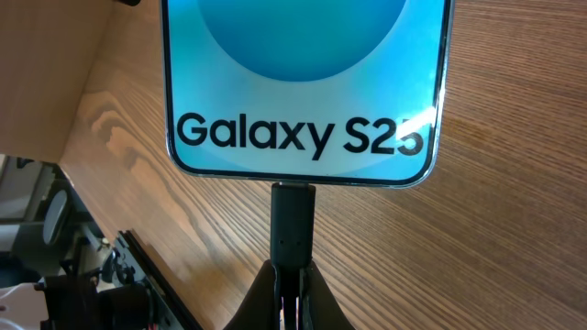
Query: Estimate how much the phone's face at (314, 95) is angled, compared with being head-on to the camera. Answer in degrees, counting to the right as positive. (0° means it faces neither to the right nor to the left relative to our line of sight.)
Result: -2
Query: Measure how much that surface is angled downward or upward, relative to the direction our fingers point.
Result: 13 deg upward.
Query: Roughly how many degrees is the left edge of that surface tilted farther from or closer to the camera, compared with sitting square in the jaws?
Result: 6 deg farther from the camera.
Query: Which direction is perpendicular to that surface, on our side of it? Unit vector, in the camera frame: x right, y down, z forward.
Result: (-0.10, 0.20, -0.97)
